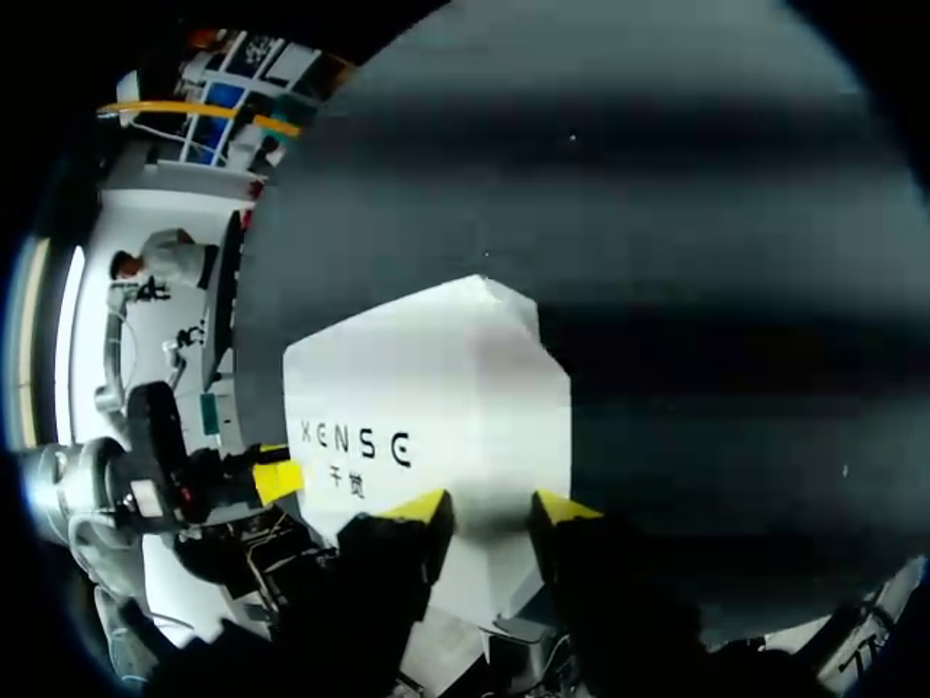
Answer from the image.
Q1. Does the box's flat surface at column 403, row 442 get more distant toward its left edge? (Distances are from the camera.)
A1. yes

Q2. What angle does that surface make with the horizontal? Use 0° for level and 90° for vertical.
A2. 3°

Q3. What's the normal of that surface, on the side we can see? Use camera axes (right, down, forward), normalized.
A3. [-0.60, 0.01, -0.80]

